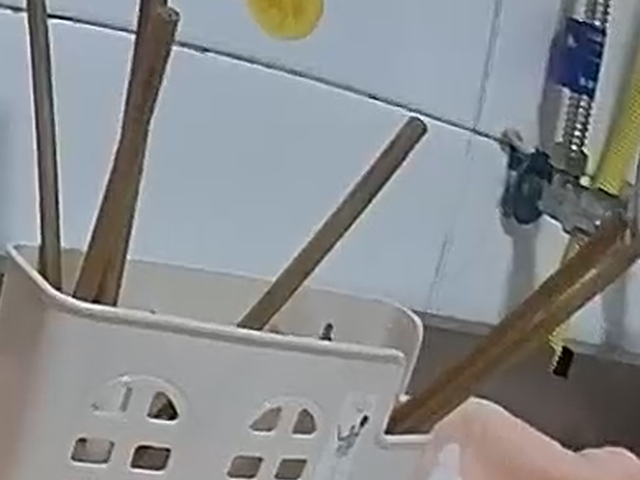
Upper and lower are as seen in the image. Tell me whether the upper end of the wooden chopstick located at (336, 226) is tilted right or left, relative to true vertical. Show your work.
Ends: upper (421, 119); lower (245, 332)
Axis, lower to upper (right, down, forward): (0.67, -0.74, 0.06)
Up: (0.30, -0.94, -0.16)
Result: right
